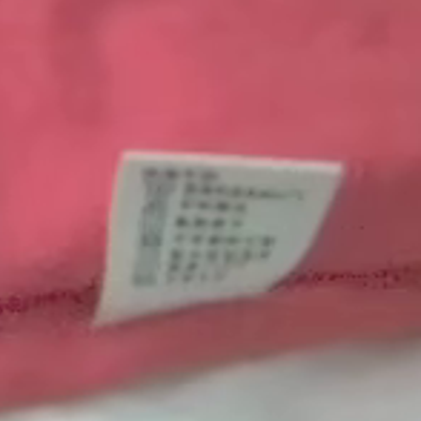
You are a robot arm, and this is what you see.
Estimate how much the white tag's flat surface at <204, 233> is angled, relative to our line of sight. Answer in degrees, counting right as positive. 35
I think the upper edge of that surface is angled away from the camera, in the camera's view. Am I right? No
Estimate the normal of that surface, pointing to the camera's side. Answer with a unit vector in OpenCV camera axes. (0.52, 0.41, -0.75)
